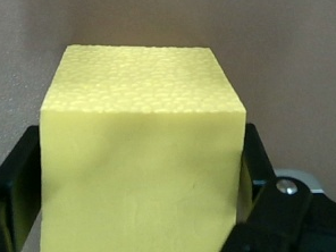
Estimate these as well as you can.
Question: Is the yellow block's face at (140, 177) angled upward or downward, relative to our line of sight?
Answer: Down

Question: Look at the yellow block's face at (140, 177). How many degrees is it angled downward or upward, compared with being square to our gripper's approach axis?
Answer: Down by 1°

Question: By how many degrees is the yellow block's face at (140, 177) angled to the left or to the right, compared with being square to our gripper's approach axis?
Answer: Right by 5°

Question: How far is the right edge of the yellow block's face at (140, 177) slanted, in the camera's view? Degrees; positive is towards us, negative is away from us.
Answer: -3

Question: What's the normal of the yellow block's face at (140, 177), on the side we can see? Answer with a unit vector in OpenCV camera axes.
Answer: (0.10, 0.43, -0.90)

